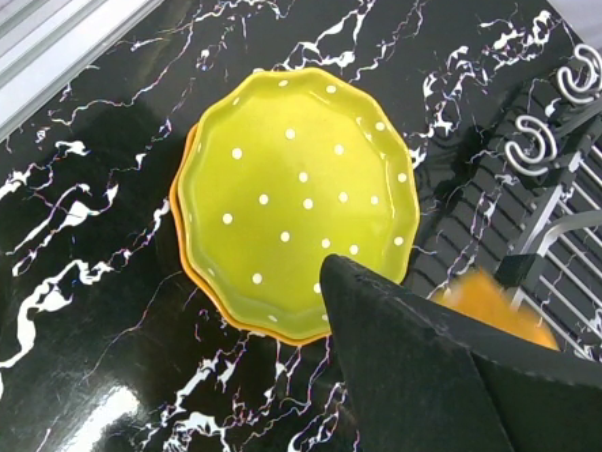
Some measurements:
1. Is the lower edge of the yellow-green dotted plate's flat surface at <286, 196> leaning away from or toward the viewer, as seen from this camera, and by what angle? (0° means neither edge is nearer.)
Toward the viewer by 3 deg
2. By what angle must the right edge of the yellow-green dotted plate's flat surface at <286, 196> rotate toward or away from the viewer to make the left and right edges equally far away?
Turn it toward the viewer by 28 deg
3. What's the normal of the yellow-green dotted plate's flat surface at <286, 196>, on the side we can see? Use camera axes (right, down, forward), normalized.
[0.49, 0.00, -0.87]
